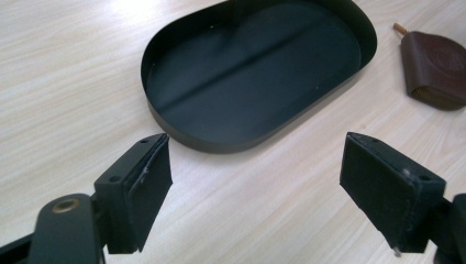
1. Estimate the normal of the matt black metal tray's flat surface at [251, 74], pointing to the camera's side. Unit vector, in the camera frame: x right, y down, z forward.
(0.17, -0.40, -0.90)
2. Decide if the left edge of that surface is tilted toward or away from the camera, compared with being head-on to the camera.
toward the camera
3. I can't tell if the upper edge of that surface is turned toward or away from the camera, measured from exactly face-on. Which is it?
away from the camera
